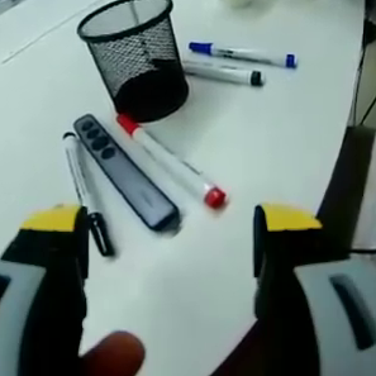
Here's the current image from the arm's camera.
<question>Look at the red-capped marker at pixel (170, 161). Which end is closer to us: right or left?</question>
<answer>right</answer>
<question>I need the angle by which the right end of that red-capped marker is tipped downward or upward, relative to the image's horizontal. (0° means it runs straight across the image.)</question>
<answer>40 degrees down</answer>
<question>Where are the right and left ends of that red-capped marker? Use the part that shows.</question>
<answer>(224, 204) and (118, 116)</answer>
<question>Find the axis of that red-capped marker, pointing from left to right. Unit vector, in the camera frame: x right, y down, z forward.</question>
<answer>[0.68, 0.58, -0.45]</answer>
